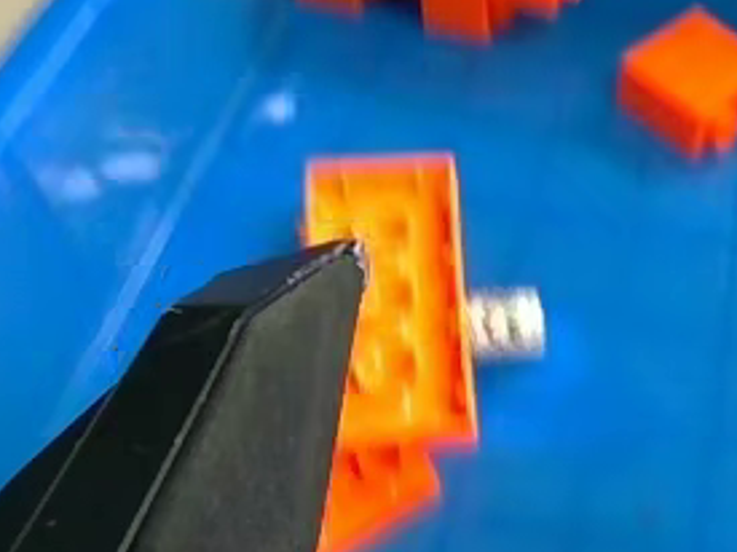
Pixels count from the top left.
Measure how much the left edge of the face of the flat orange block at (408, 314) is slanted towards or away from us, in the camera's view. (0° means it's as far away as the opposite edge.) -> 4 deg towards us.
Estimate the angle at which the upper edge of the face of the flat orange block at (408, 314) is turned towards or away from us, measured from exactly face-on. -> 28 deg away from us.
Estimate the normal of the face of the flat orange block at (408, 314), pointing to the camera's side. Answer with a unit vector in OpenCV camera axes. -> [0.03, -0.50, -0.87]
